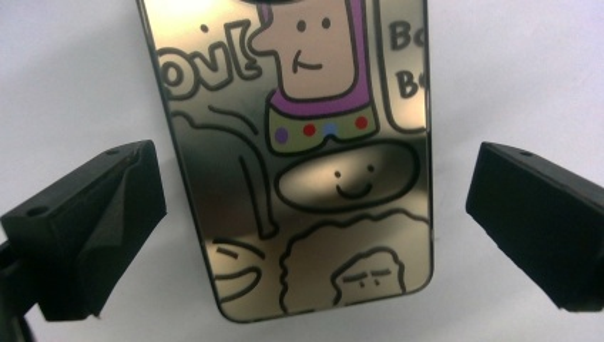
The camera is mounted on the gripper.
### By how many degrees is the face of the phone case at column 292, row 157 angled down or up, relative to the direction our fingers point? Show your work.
Normal (right, down, forward): x=0.08, y=0.26, z=-0.96
Fingers: x=0.00, y=-0.30, z=0.95
Result: 2° up.

